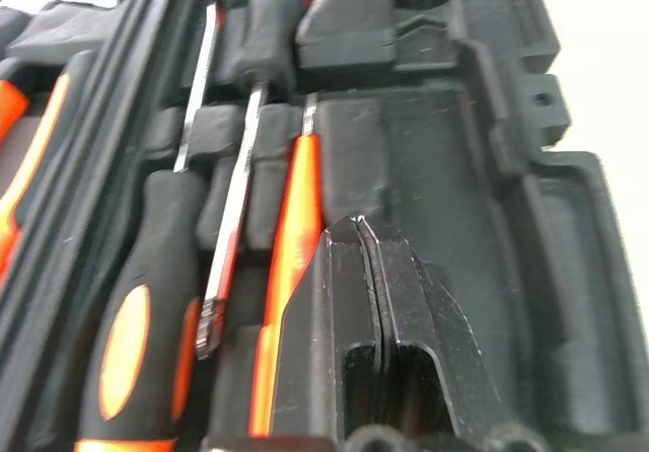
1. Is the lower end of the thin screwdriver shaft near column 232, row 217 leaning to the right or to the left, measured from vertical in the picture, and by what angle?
Left by 12°
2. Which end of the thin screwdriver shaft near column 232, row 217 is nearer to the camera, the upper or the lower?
Lower
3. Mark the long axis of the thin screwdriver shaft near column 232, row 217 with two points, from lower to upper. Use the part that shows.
column 203, row 358 and column 260, row 81
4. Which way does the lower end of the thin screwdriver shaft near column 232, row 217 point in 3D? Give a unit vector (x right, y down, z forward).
x=-0.09, y=0.92, z=-0.39
